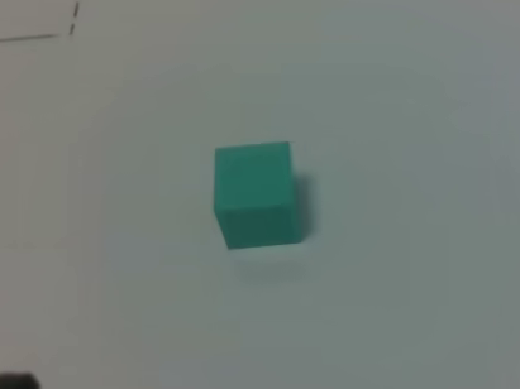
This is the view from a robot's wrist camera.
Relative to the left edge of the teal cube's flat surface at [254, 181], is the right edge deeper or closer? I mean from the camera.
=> Closer
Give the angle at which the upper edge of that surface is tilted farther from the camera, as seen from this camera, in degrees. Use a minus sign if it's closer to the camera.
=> 34
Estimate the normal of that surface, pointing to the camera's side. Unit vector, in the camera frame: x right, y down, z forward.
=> (-0.15, -0.54, -0.83)
